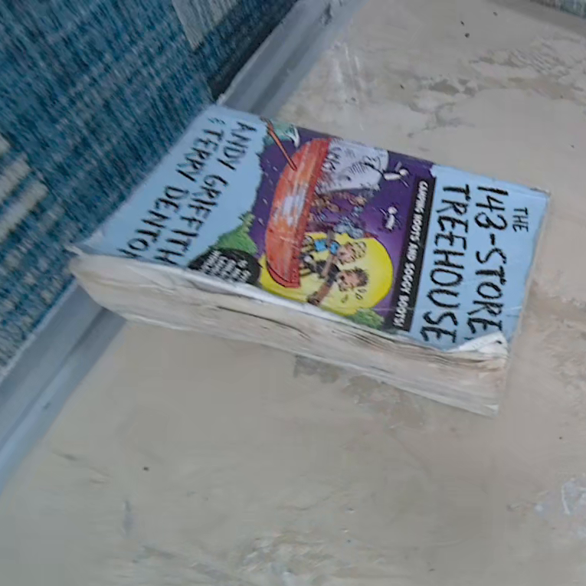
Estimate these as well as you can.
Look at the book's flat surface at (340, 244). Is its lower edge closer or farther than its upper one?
Closer.

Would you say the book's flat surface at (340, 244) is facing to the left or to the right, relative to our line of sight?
Left.

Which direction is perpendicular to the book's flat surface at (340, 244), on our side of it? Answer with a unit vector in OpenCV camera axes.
x=-0.20, y=-0.69, z=-0.69

